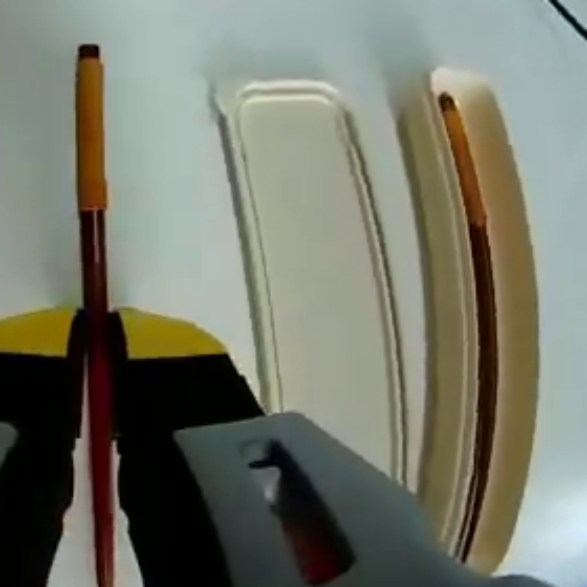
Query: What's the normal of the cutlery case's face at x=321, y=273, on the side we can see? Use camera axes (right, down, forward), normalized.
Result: [0.46, -0.09, -0.88]
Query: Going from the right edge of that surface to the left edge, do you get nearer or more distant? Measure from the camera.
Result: Nearer.
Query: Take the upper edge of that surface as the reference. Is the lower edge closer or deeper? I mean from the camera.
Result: Closer.
